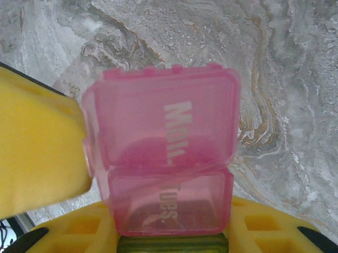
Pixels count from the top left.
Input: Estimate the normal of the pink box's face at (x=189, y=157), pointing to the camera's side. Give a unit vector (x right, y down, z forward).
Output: [0.02, 0.23, -0.97]
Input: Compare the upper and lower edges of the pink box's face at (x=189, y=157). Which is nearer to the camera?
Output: Upper
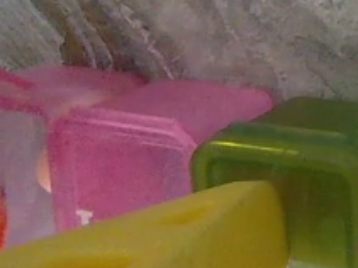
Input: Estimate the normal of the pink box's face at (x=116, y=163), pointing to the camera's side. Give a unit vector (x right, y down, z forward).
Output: [-0.65, 0.31, -0.70]
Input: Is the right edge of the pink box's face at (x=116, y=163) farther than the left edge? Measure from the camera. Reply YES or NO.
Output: NO
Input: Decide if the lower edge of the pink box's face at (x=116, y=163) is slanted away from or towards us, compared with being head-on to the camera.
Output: Away
